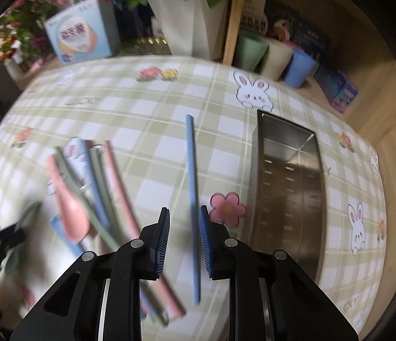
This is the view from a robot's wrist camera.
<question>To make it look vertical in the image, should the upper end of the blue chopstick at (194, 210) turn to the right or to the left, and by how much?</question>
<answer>turn it right by 2°</answer>
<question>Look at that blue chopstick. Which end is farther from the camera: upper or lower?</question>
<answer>upper</answer>
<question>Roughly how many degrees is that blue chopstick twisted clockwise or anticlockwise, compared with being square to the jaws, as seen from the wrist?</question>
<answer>anticlockwise by 2°</answer>
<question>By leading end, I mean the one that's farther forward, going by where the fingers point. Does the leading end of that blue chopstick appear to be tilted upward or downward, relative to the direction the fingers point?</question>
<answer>up</answer>
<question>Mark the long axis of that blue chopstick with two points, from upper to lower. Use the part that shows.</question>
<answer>(189, 114) and (197, 304)</answer>
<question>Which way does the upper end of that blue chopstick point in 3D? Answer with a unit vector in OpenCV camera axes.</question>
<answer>[-0.06, -0.90, 0.43]</answer>
